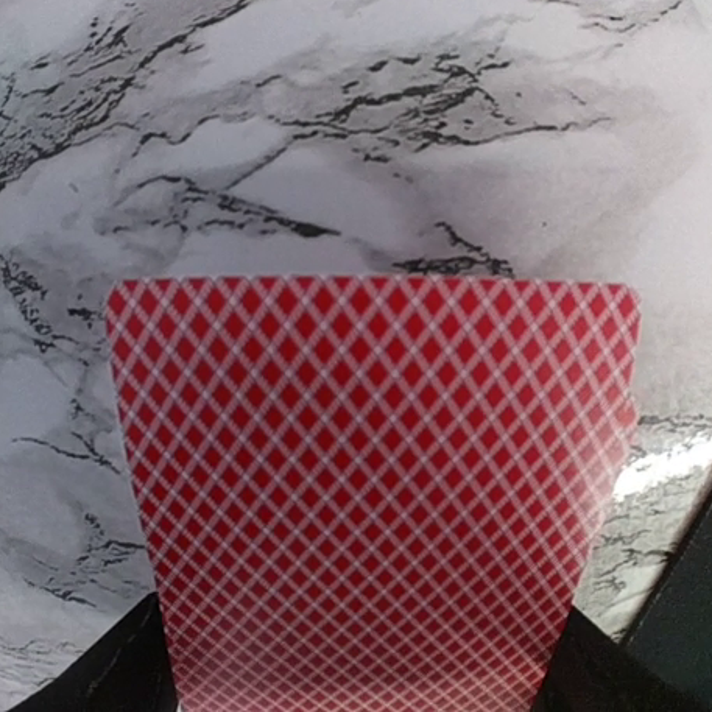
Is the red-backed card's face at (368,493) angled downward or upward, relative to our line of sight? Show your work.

Normal (right, down, forward): (0.01, 0.31, -0.95)
Result: Down.

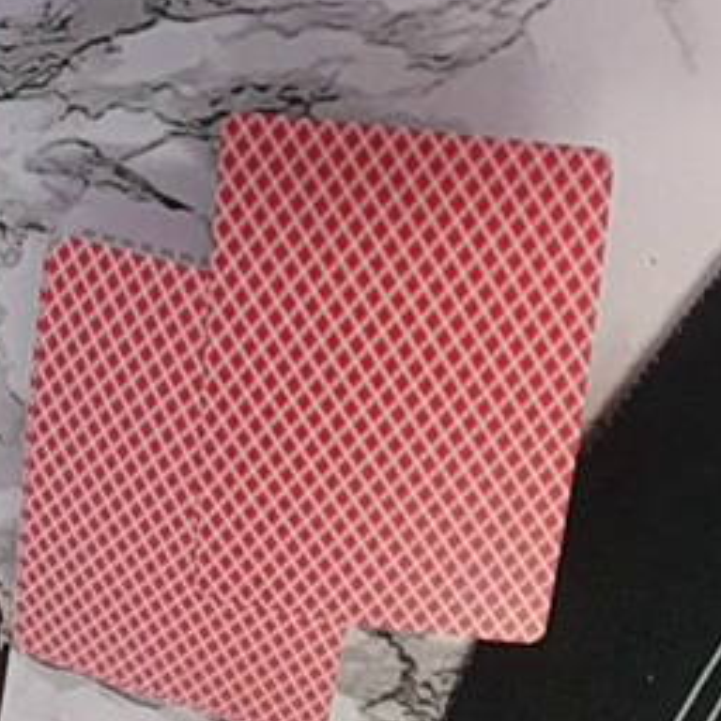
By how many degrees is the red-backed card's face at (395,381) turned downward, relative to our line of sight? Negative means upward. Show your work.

Normal (right, down, forward): (-0.14, 0.26, -0.95)
Result: 17

